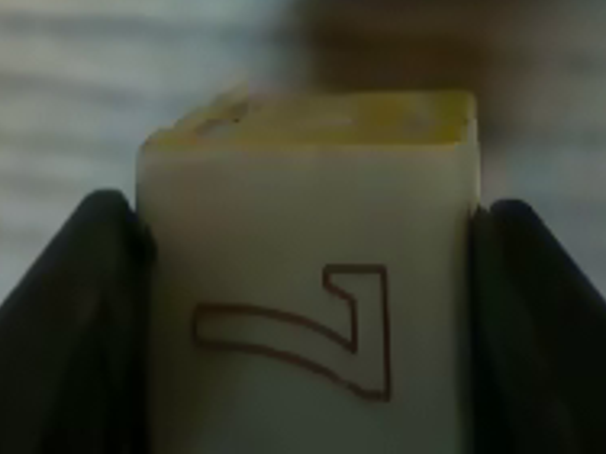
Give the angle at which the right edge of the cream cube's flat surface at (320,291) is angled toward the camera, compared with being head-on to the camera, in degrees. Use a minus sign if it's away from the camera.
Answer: 7
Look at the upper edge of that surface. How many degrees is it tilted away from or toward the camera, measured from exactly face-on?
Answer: toward the camera by 16 deg
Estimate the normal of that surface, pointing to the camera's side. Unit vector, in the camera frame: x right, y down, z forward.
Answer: x=-0.13, y=0.22, z=-0.97
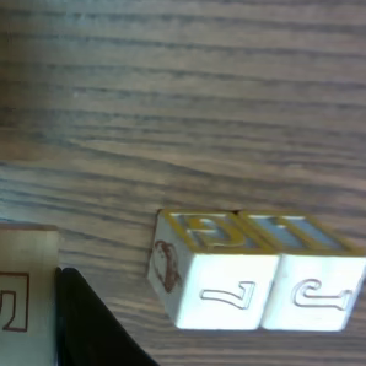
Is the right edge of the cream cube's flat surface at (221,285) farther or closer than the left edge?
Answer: farther
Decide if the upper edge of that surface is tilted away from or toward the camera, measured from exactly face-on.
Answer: toward the camera
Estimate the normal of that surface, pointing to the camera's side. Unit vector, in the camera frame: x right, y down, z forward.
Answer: x=0.39, y=0.37, z=-0.84
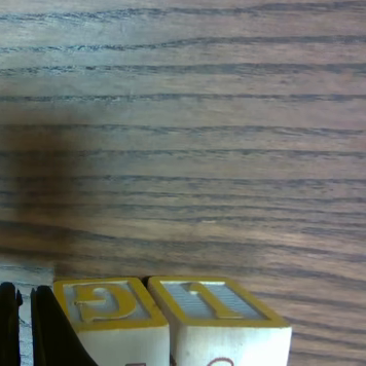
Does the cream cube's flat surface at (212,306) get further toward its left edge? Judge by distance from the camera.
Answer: nope
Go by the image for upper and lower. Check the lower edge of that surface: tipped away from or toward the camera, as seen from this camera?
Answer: toward the camera
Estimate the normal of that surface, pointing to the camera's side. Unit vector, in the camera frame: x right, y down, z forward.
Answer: x=0.07, y=-0.99, z=-0.15
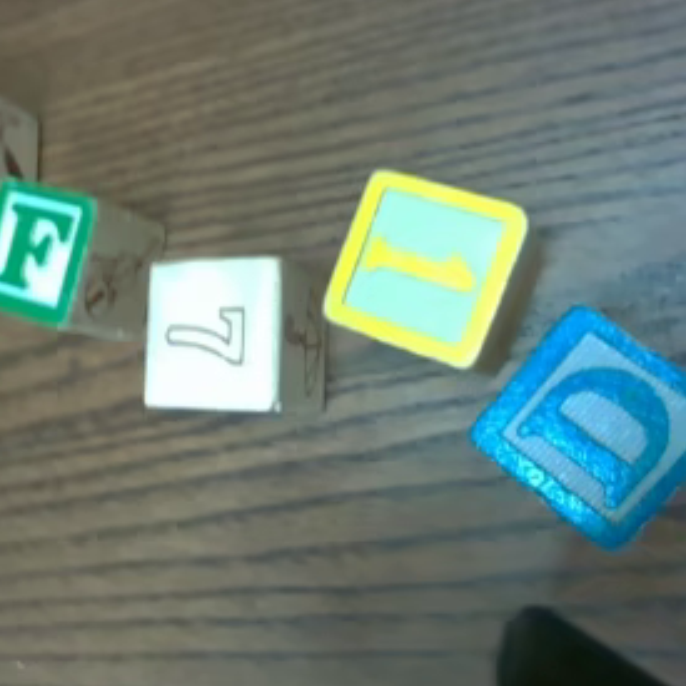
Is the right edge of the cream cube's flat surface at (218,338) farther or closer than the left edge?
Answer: closer
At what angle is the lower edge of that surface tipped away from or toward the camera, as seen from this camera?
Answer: toward the camera by 6 deg
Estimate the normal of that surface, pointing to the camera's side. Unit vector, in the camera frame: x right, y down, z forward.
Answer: x=-0.29, y=-0.09, z=-0.95
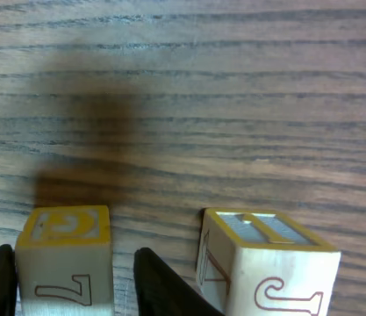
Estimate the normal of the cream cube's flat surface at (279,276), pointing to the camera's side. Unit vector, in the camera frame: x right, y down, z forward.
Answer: x=0.26, y=0.11, z=-0.96
